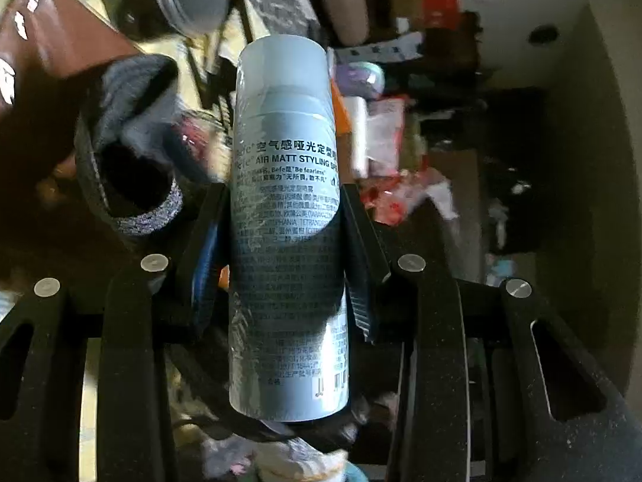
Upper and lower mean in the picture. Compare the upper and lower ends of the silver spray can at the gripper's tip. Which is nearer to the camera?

Lower.

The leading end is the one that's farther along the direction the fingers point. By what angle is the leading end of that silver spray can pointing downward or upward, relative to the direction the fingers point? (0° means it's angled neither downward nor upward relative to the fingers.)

Up by 46°.

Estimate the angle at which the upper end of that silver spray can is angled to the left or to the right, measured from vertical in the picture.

Left by 1°.

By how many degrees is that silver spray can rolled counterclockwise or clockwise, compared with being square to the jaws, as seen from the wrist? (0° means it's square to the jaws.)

CCW by 2°.

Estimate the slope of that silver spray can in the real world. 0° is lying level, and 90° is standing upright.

6°.

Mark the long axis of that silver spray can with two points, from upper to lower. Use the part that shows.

(280, 35) and (290, 421)

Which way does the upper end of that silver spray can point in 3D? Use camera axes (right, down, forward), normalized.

[-0.05, -0.99, 0.11]

